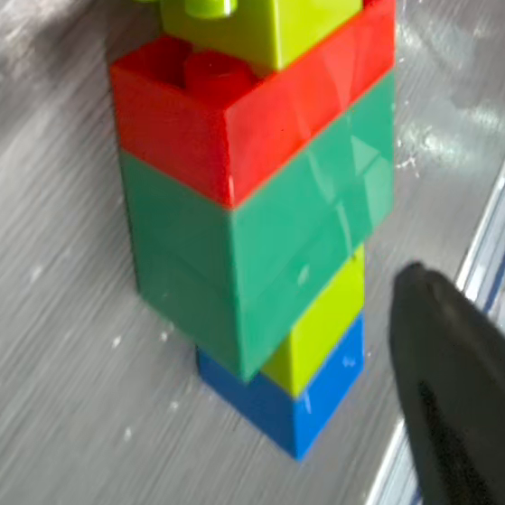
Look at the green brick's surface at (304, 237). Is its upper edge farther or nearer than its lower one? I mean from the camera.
nearer
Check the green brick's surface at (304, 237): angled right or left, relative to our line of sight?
right
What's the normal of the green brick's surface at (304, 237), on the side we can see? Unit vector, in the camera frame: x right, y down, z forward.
x=0.76, y=0.40, z=-0.51
